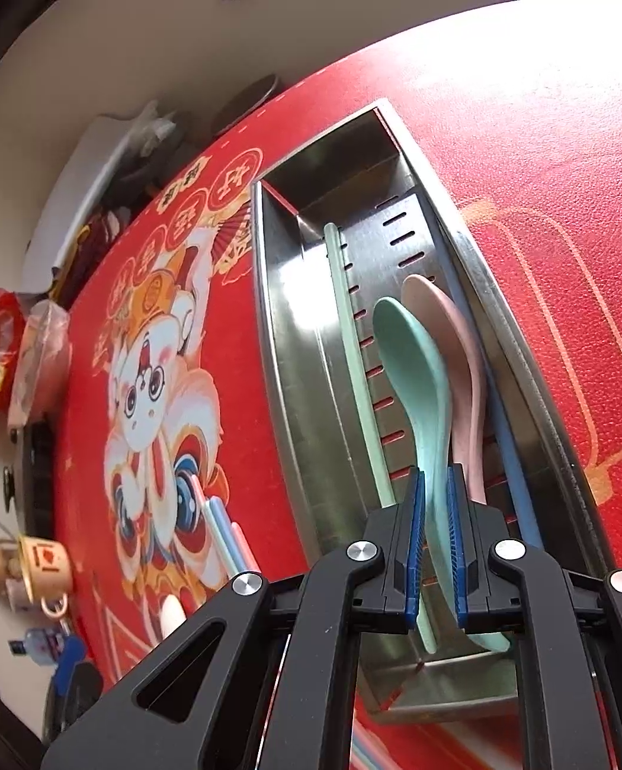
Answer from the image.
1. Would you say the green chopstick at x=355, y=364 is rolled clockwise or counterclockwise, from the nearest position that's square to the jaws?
counterclockwise
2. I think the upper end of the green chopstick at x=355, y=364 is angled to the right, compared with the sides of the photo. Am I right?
no
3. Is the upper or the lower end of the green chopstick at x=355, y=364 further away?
the upper end
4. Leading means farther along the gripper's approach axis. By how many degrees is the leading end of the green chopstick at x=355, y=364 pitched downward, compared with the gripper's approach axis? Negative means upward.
-59
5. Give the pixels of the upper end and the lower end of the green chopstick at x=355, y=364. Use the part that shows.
x=330, y=222 and x=388, y=505
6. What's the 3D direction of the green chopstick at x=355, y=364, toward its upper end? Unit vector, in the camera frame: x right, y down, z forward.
(-0.15, -0.92, 0.36)
